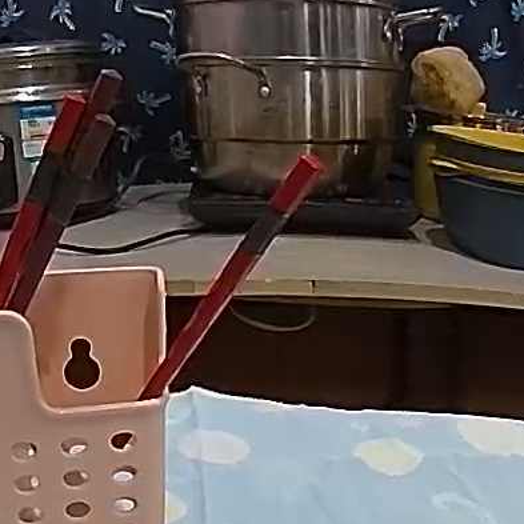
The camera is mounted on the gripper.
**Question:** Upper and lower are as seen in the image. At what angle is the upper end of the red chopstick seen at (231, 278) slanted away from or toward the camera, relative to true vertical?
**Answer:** 19° toward the camera

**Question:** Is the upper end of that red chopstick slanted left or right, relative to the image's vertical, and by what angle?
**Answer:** 35° right

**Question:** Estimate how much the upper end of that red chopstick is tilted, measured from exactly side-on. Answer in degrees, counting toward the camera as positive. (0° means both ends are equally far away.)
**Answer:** 29

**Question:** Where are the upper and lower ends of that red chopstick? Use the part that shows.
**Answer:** (316, 156) and (146, 403)

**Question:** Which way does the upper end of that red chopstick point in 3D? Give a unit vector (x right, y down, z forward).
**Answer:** [0.52, -0.74, -0.43]

